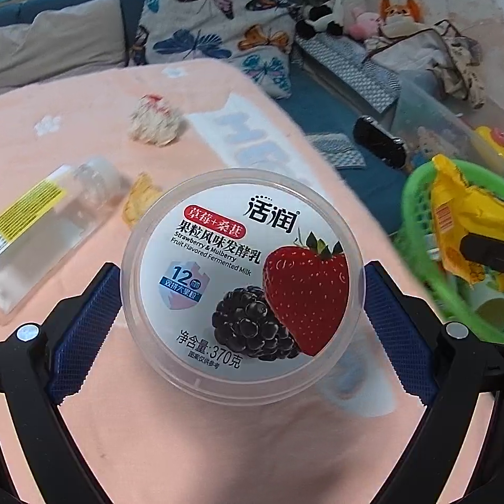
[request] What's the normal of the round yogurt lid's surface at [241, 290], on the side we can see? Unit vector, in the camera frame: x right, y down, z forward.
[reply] x=0.09, y=-0.37, z=-0.93
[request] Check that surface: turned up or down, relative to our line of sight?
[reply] up
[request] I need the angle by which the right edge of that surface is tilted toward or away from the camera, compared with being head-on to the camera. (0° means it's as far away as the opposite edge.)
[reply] away from the camera by 4°
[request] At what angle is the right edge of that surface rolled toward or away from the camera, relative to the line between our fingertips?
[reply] away from the camera by 3°
